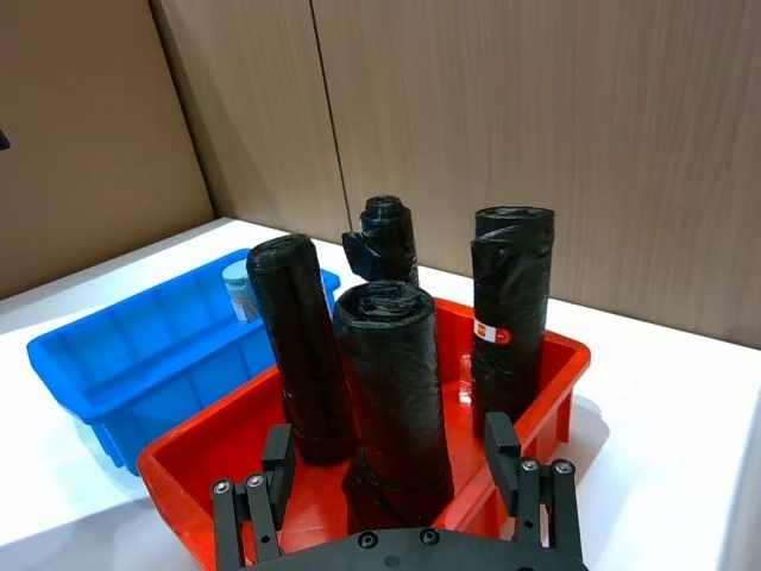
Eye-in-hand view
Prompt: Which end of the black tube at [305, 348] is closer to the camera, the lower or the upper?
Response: Upper.

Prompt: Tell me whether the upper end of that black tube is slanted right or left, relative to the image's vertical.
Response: Left.

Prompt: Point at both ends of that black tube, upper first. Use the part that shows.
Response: [280, 237] and [331, 464]

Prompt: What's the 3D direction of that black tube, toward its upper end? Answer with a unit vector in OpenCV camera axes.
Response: x=-0.13, y=-0.91, z=-0.40

